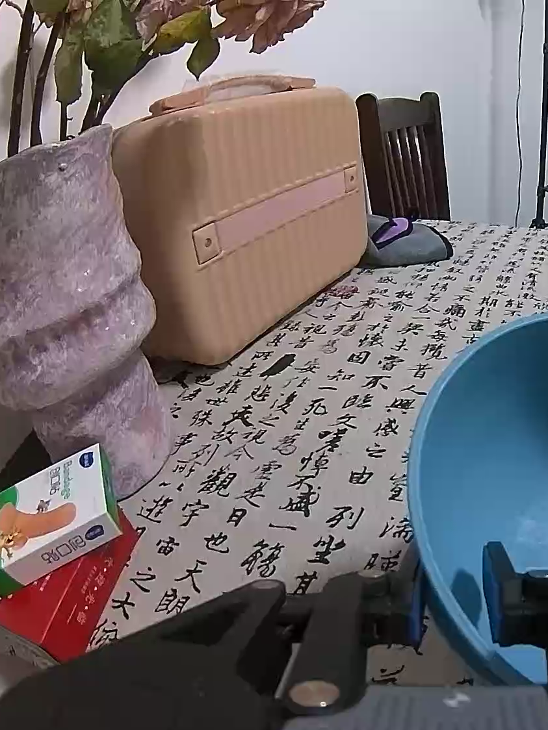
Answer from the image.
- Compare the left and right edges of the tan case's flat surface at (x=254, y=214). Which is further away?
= the right edge
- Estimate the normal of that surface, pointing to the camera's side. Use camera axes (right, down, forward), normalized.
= (0.77, 0.15, -0.61)
